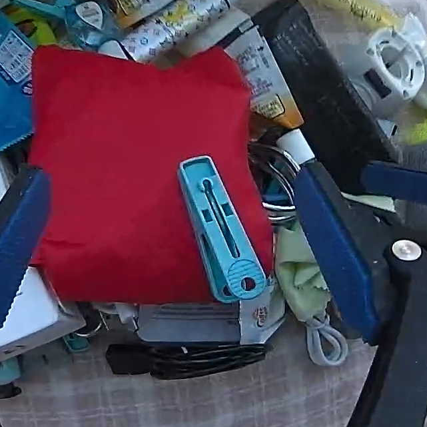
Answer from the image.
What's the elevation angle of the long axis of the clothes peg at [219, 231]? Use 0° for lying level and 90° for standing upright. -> 7°.
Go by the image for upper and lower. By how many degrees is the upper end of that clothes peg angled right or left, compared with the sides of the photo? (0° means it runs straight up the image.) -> Left by 20°.
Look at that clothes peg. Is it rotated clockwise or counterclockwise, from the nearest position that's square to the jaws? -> Counterclockwise.
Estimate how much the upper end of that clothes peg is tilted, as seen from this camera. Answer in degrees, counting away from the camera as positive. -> 3
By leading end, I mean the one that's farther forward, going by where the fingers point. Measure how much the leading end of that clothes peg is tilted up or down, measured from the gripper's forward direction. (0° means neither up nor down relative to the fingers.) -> Up by 45°.
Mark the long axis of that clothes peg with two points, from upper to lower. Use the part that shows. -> [192, 157] and [246, 304]
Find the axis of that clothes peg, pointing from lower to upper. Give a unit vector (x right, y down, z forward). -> [-0.34, -0.94, 0.10]
